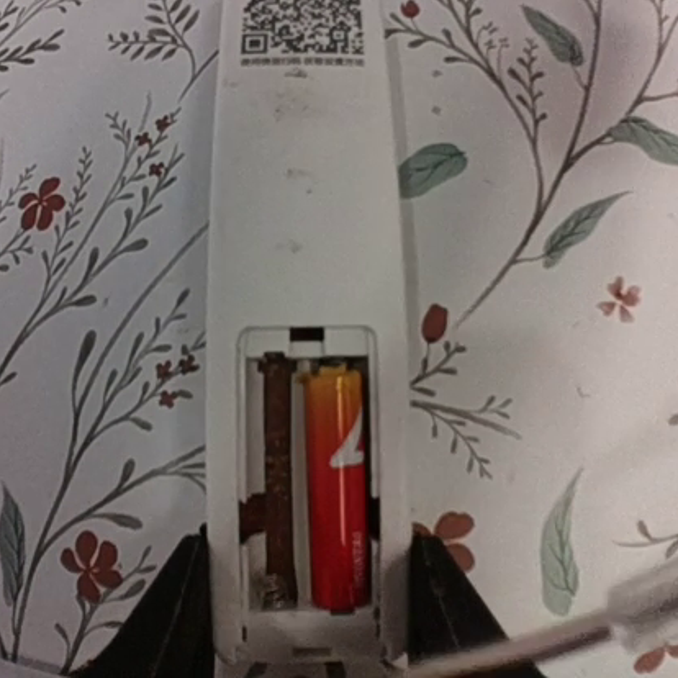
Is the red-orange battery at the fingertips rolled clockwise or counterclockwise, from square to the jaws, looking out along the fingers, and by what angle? counterclockwise by 3 degrees
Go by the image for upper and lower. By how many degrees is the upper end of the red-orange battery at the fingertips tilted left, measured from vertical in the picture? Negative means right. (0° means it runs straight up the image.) 3
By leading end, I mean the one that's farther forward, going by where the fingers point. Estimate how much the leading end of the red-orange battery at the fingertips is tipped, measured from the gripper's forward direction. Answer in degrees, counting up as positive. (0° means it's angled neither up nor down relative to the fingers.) 55
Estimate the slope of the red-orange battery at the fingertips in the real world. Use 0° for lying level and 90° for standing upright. 6 degrees
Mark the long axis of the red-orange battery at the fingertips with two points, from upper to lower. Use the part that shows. 331,367 and 343,611
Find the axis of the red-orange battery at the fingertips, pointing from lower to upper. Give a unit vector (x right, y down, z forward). [-0.06, -1.00, 0.06]
